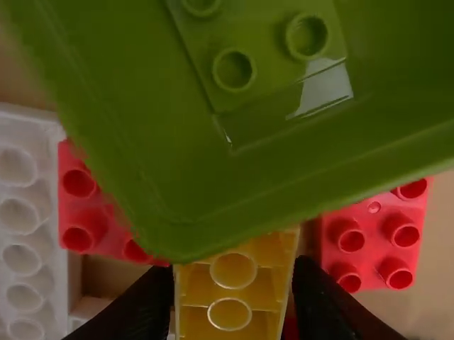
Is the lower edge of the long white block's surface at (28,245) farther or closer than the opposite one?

Farther.

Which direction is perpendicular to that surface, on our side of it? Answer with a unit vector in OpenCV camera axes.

[-0.02, 0.31, -0.95]

